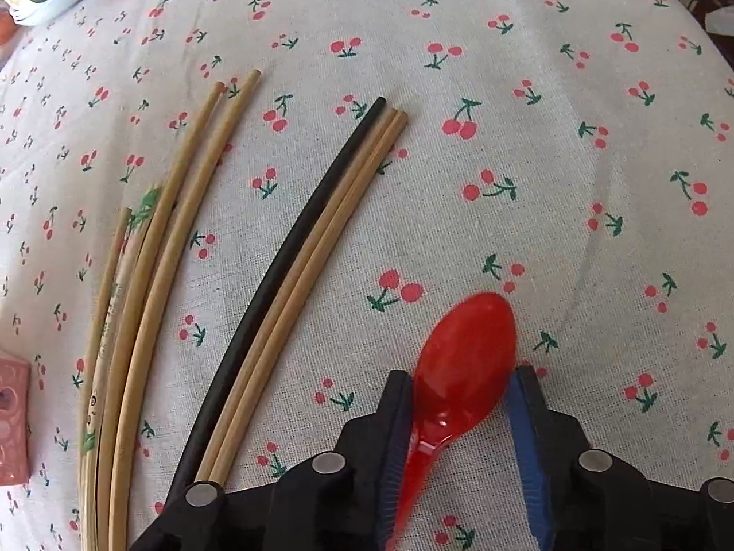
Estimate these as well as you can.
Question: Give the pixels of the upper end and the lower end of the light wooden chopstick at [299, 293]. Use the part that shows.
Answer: [403, 113] and [216, 482]

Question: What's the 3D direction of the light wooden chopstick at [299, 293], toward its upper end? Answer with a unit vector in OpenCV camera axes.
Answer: x=0.46, y=-0.88, z=0.11

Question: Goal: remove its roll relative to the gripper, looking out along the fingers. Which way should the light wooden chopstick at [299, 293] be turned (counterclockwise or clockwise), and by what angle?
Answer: Turn it 28 degrees counterclockwise.

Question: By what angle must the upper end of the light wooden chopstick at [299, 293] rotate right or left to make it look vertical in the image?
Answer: Turn it 27 degrees left.

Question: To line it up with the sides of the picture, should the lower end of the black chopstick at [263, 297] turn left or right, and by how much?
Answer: Turn it 27 degrees right.

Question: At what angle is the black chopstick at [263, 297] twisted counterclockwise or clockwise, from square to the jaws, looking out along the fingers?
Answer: 29 degrees clockwise.

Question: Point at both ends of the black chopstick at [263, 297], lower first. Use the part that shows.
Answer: [174, 508] and [384, 98]

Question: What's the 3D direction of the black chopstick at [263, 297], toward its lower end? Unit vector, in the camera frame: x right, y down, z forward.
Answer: x=-0.48, y=0.87, z=-0.09

